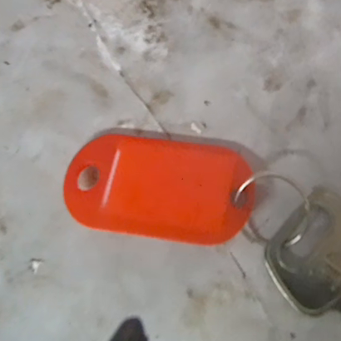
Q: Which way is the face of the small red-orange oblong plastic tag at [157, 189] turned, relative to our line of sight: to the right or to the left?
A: to the left
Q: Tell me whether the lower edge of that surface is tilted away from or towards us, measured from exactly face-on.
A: towards us
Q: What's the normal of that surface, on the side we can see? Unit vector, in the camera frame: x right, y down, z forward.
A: [-0.41, -0.20, -0.89]
